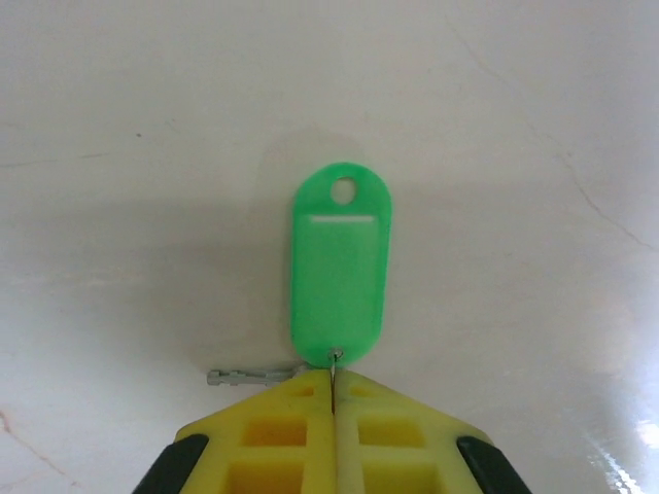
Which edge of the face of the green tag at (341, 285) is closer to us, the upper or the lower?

upper

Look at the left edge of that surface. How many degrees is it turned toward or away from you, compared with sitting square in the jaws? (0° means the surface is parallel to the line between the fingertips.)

toward by 9°

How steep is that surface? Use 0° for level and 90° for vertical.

3°

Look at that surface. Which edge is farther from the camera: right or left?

right

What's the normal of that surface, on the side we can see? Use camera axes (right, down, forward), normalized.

(0.14, 0.37, -0.92)

